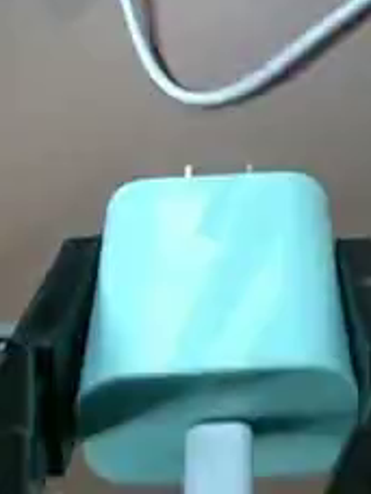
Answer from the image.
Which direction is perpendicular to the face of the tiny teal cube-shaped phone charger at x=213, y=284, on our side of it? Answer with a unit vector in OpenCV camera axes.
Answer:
x=-0.11, y=-0.66, z=-0.74
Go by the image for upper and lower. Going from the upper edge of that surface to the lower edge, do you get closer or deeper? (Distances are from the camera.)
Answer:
closer
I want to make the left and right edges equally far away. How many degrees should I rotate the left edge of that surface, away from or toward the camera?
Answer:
turn it toward the camera by 7 degrees
